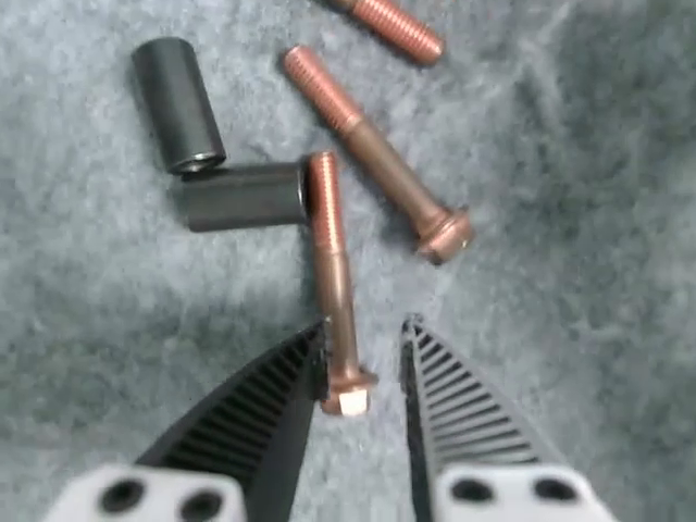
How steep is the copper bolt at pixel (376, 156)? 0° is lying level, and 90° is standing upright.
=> 3°
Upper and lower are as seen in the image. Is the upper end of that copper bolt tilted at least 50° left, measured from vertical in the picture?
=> No
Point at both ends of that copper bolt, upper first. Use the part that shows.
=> (289, 51) and (457, 253)
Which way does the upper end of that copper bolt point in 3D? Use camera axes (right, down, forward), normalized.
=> [-0.63, -0.77, 0.05]
